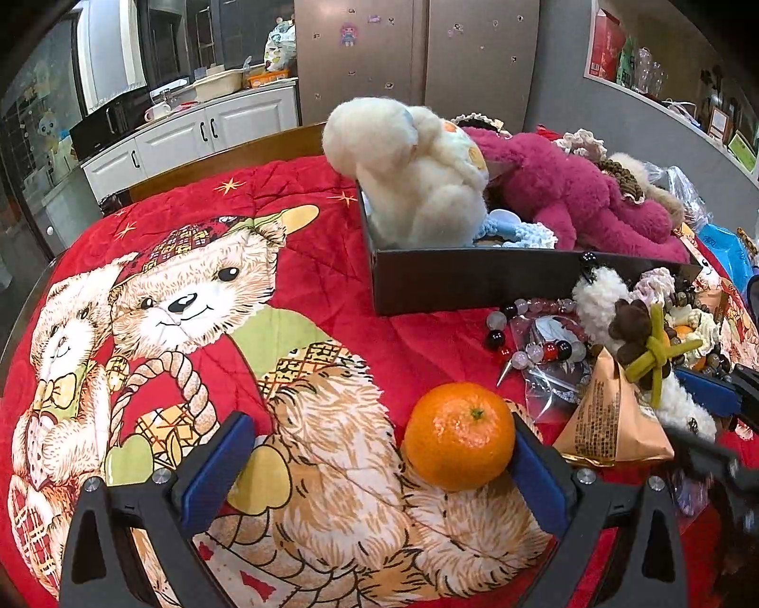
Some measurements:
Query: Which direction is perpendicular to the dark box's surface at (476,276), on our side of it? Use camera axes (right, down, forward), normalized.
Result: [0.10, 0.76, -0.64]
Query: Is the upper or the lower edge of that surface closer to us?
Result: upper
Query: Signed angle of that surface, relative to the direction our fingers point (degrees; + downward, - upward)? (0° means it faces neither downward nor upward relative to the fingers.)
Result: 39
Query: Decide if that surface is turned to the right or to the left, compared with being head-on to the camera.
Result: right
